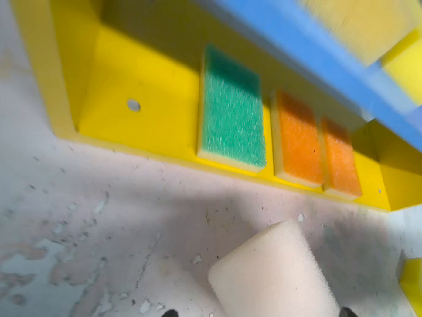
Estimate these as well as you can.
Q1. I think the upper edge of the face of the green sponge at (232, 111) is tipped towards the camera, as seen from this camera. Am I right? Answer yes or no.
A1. No.

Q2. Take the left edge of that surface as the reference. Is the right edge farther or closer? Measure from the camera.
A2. Farther.

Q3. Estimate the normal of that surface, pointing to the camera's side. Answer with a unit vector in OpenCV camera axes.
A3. [0.36, -0.42, -0.83]

